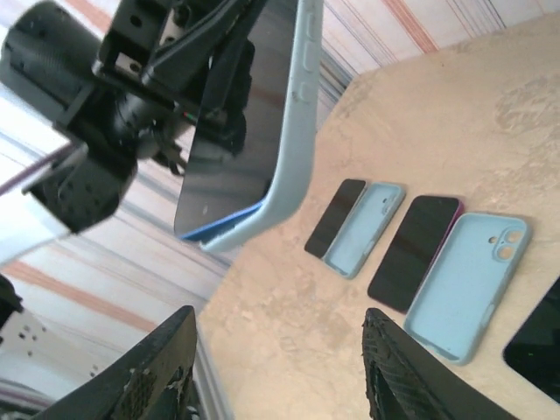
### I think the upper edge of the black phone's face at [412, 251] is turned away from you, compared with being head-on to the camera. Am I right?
Yes.

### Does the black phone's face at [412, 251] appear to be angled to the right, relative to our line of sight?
No.

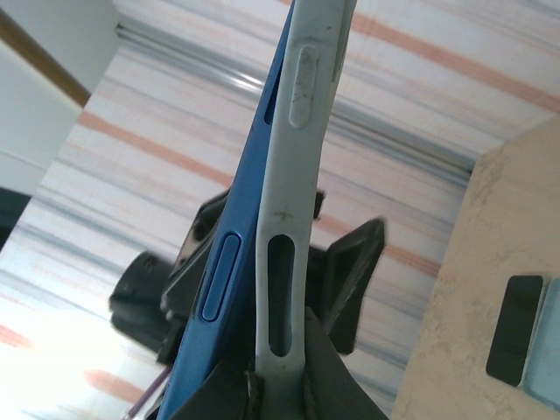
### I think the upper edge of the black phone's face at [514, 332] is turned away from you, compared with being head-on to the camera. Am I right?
Yes.

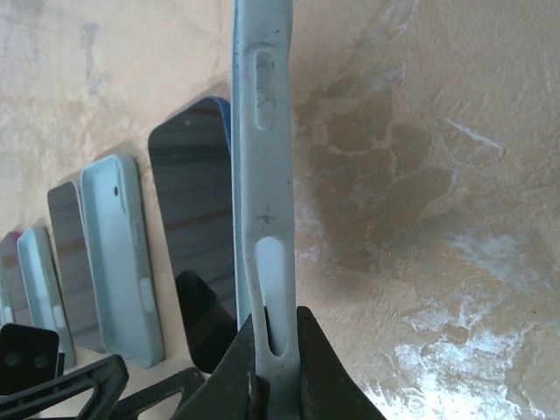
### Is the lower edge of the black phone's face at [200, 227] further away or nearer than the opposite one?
Further away.

